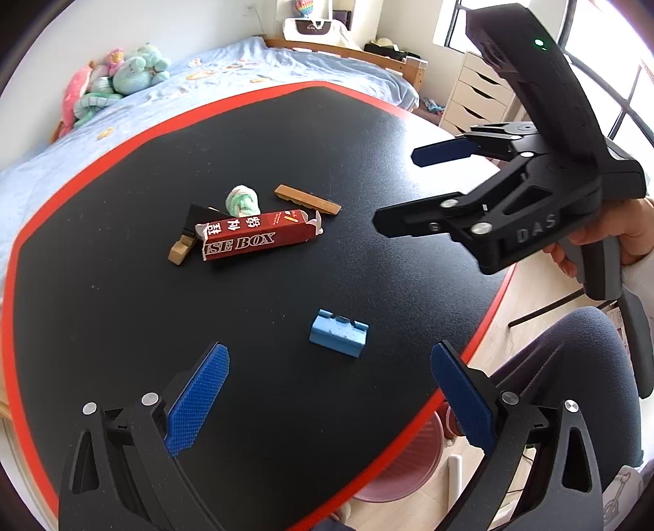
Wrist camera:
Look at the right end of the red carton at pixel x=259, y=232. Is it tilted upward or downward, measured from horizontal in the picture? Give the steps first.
Ends: right x=321, y=222; left x=197, y=245
Result: up
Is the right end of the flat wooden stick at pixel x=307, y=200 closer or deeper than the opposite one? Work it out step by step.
Ends: right x=339, y=212; left x=275, y=189
Axis, left to right (right, down, forward): x=0.91, y=0.39, z=-0.14
Result: closer
